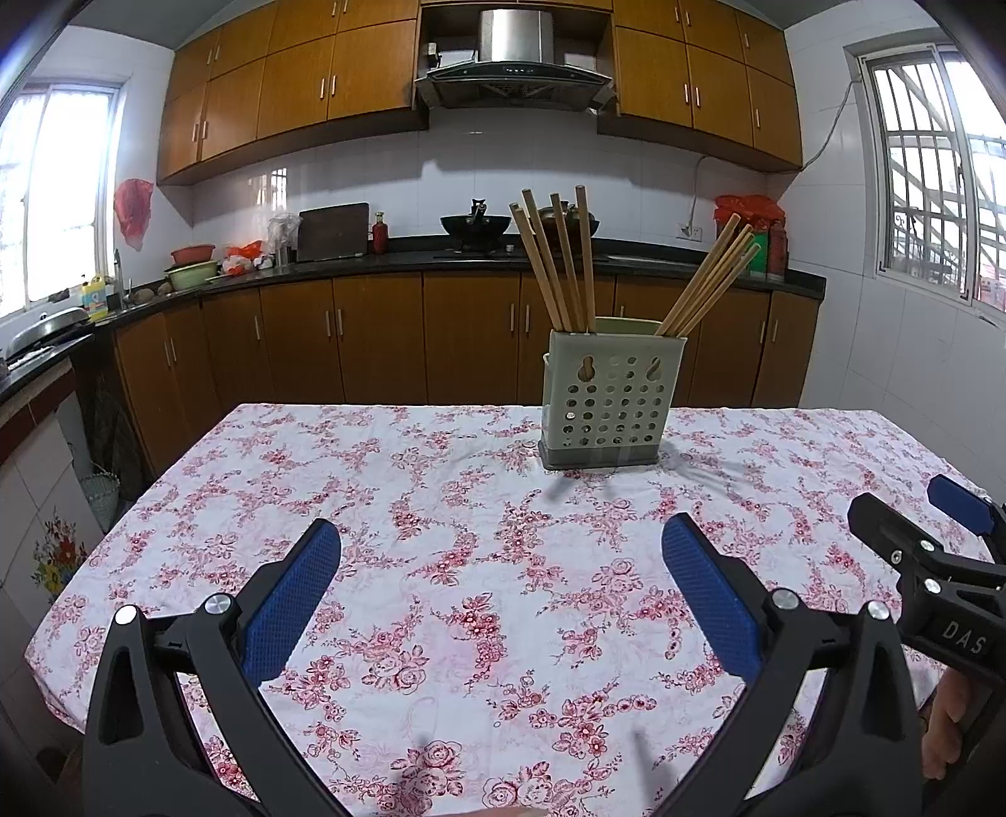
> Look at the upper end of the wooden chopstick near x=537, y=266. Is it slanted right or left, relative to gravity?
Left.
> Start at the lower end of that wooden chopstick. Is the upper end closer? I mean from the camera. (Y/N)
Y
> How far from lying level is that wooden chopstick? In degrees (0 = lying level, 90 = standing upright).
62 degrees.
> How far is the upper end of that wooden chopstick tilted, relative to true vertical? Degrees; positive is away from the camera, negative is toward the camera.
-22
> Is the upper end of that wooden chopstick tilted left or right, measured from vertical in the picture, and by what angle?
Left by 19 degrees.
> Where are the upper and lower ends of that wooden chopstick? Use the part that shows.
x=514, y=202 and x=559, y=331
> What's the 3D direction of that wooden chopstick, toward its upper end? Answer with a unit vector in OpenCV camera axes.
x=-0.33, y=-0.67, z=-0.66
